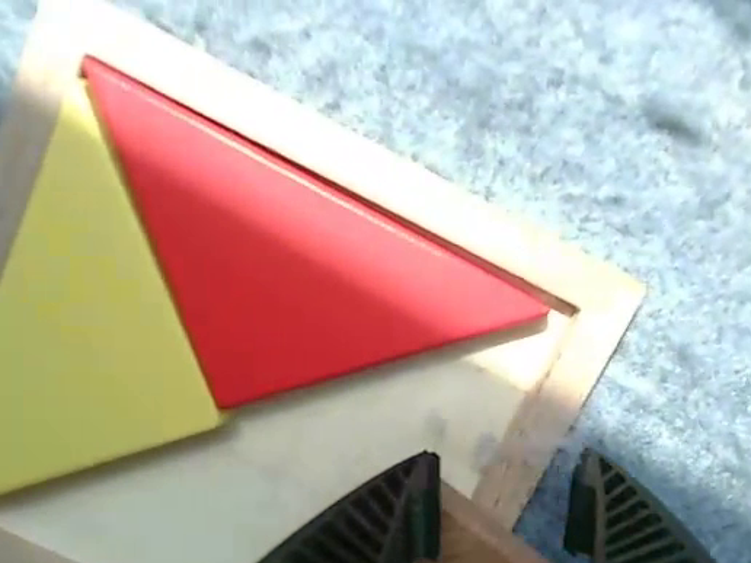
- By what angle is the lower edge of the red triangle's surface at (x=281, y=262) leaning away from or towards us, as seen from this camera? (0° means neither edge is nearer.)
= 4 degrees away from us.
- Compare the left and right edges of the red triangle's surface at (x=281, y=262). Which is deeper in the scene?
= The left edge.
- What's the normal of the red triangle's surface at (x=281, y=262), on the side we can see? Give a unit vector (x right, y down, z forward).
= x=-0.17, y=0.09, z=-0.98
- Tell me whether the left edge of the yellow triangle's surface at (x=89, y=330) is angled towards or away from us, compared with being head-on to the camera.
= Away from us.
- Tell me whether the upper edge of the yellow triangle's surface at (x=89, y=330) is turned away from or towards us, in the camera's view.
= Towards us.
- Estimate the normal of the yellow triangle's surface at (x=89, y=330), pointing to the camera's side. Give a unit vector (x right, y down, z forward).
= x=-0.18, y=0.09, z=-0.98
